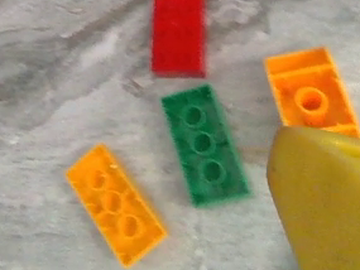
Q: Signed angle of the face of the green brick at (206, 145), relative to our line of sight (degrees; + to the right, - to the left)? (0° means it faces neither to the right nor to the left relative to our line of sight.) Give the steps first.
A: Normal (right, down, forward): [-0.18, -0.17, -0.97]
Result: -8
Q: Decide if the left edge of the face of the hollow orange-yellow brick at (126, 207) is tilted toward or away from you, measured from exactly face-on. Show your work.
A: Normal (right, down, forward): [-0.19, -0.18, -0.96]
Result: away from me
